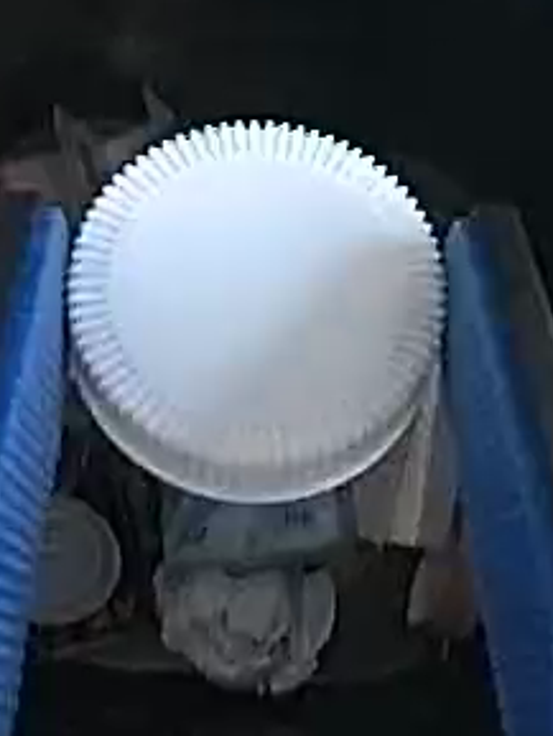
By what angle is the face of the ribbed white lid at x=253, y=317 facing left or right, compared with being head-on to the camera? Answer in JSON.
{"direction": "right", "degrees": 4}
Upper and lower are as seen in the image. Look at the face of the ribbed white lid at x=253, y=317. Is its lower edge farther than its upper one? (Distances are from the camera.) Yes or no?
no
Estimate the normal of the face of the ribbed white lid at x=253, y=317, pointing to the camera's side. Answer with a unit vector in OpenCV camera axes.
[0.08, -0.28, -0.96]
